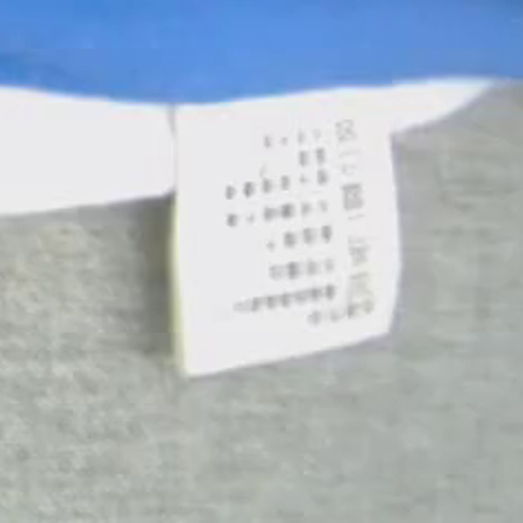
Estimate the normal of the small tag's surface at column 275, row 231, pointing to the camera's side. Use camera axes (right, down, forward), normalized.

[0.72, 0.28, -0.64]

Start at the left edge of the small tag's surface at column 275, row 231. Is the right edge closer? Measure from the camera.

nope

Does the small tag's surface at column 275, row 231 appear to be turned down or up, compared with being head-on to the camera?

down

